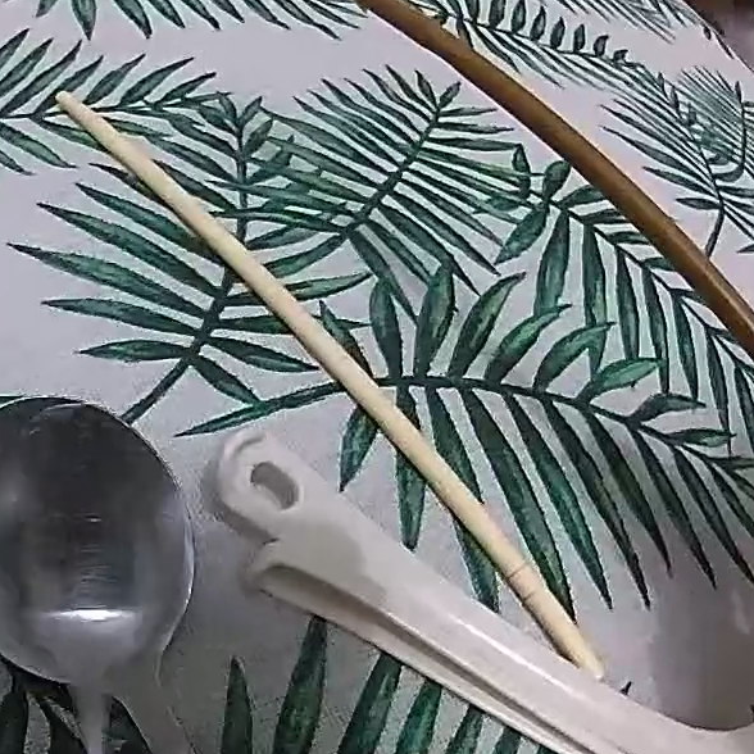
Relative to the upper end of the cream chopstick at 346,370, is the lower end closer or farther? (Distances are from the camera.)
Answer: closer
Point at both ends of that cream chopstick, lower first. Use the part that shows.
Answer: 595,681 and 56,96
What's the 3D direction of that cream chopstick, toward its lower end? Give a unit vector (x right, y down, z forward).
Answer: [0.65, 0.71, -0.26]
